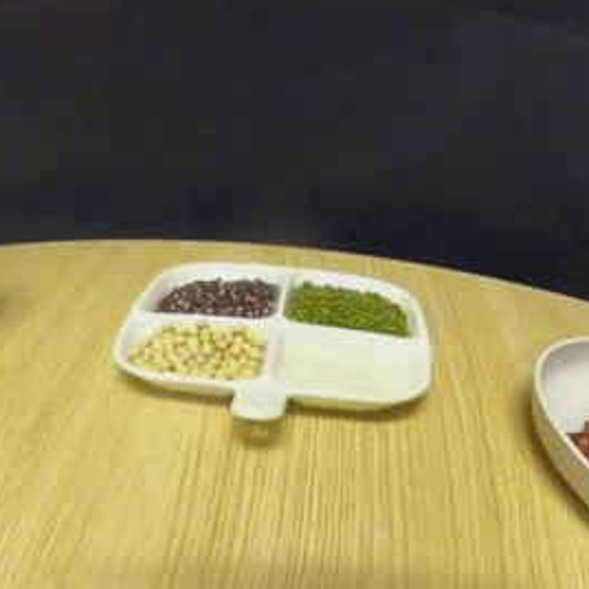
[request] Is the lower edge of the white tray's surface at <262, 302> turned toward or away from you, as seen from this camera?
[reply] toward me
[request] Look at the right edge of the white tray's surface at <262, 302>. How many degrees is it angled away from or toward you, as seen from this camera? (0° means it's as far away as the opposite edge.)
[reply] 0°
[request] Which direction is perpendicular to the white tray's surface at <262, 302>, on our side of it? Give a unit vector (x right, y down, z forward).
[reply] x=0.03, y=-0.91, z=-0.41
